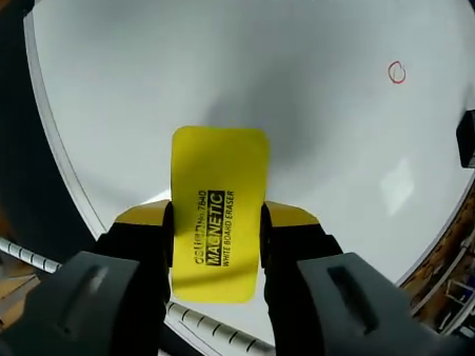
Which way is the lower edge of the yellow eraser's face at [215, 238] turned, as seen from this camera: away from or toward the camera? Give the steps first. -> Normal (right, down, forward): x=0.09, y=0.24, z=-0.97
Result: Away.
